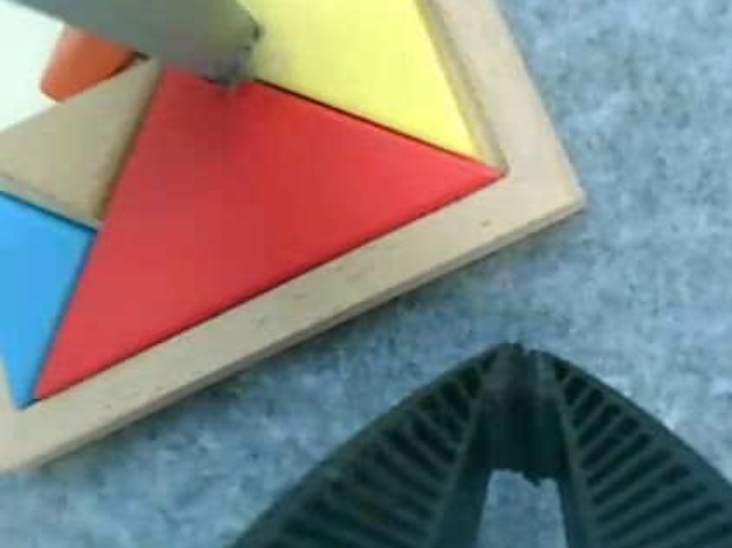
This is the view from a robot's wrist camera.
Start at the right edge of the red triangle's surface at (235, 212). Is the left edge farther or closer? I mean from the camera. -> Farther.
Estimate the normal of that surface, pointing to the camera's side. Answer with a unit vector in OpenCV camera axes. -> [-0.40, -0.05, -0.92]
